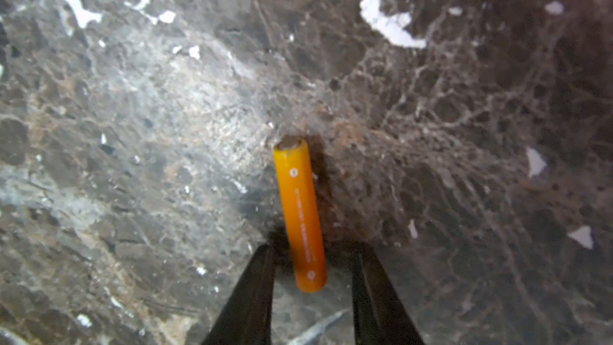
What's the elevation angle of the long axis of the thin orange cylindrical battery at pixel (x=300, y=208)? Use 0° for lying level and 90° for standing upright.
1°
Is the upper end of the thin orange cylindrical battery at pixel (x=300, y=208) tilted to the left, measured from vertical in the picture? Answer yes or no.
yes
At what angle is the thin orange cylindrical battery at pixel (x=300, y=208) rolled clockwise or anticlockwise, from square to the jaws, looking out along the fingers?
8° anticlockwise
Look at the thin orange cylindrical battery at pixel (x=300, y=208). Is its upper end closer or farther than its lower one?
closer
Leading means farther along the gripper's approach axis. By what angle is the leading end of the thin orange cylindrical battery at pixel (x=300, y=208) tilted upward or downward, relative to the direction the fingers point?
73° up
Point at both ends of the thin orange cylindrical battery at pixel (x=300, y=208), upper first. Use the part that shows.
(x=290, y=136) and (x=312, y=292)
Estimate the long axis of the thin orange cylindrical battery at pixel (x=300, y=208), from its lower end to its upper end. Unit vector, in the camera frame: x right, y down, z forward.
(-0.14, -0.90, -0.40)
